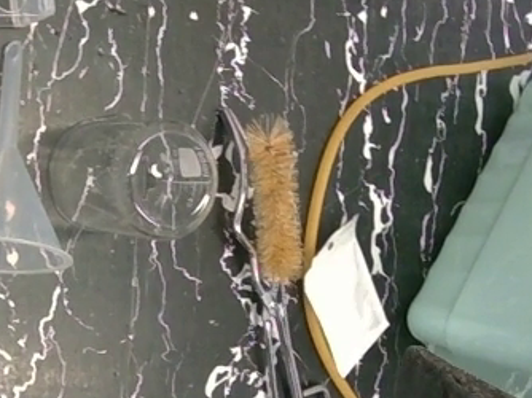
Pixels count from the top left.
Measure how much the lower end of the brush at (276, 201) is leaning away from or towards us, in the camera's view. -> 18° away
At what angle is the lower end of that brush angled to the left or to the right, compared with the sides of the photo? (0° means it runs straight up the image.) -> 6° right
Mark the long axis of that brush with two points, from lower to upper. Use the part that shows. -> (284, 284) and (267, 117)
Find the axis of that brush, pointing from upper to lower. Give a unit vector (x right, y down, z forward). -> x=0.11, y=0.95, z=0.30
